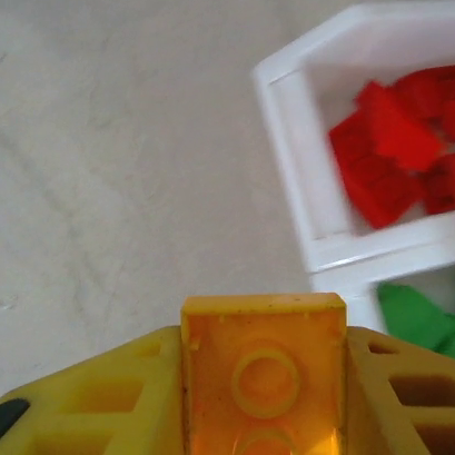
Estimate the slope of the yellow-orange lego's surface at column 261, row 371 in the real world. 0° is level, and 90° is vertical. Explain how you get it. Normal (right, down, forward): [-0.04, 0.14, -0.99]
Up: [0.17, -0.20, -0.97]
Result: 23°
